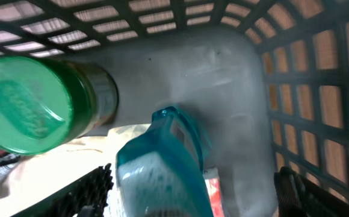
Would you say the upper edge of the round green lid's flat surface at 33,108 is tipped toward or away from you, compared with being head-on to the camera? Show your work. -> Normal (right, down, forward): (-0.06, 0.17, -0.98)
Result: Toward
